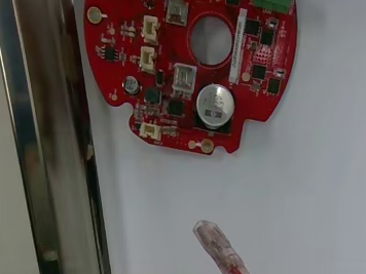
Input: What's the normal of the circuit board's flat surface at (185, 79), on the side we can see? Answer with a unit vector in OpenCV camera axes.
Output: [-0.05, -0.09, -0.99]
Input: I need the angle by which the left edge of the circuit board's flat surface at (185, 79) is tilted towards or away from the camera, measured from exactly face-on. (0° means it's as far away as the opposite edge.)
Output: 2° away
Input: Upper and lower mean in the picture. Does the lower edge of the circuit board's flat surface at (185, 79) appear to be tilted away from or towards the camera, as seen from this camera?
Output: towards
